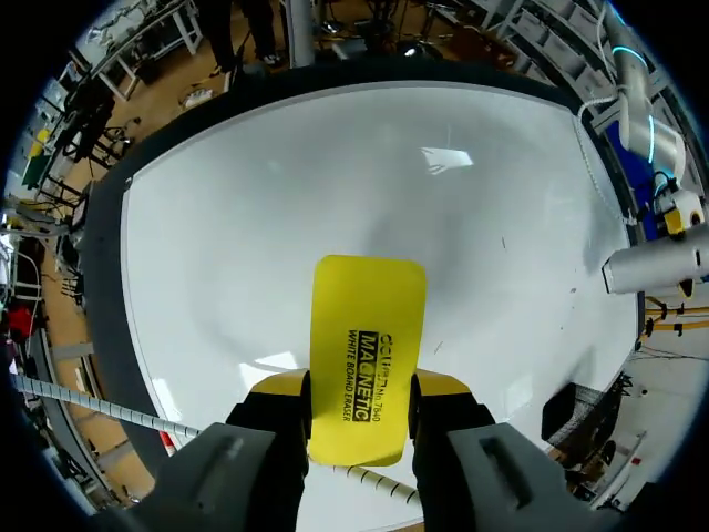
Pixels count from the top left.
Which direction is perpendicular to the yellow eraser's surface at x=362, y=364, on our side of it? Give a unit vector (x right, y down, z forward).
x=0.00, y=-0.06, z=-1.00
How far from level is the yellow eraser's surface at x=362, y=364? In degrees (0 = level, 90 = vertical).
4°
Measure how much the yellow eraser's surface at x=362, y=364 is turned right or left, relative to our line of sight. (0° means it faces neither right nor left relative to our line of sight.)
right by 2°
